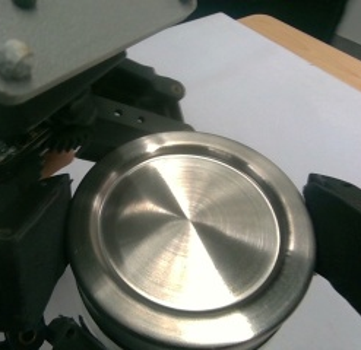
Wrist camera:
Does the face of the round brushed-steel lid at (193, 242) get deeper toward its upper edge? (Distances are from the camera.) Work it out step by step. Normal (right, down, forward): x=0.09, y=-0.55, z=-0.83
Result: Yes
